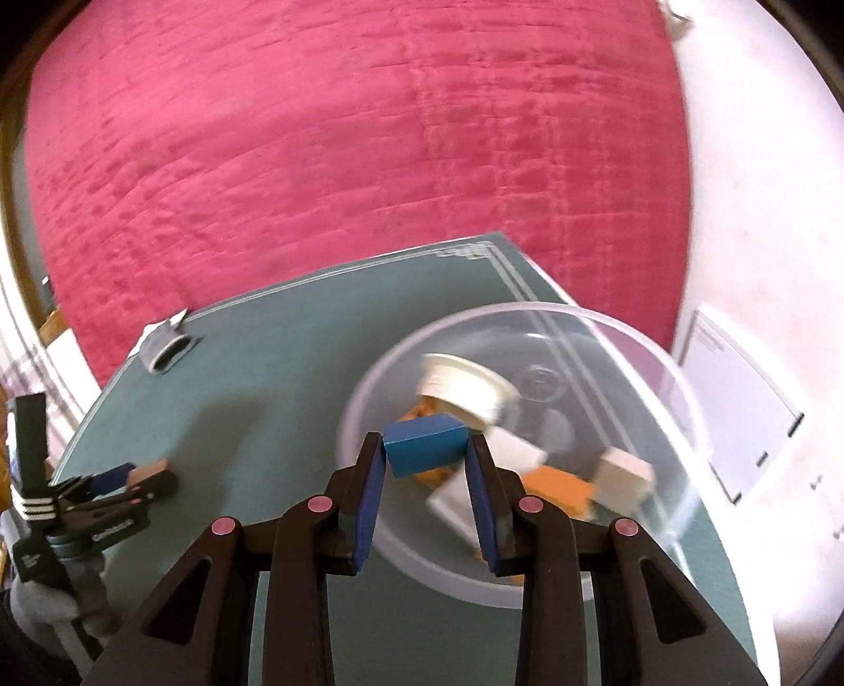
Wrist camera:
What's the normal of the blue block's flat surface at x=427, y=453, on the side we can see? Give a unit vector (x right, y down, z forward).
x=0.14, y=0.38, z=-0.91
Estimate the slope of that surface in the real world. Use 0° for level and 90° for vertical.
79°
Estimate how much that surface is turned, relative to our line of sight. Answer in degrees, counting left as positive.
-12
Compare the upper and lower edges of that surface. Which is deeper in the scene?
Lower
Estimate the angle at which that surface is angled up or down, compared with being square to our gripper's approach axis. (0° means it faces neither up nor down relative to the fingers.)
Down by 10°
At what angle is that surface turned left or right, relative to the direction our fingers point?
Right by 8°
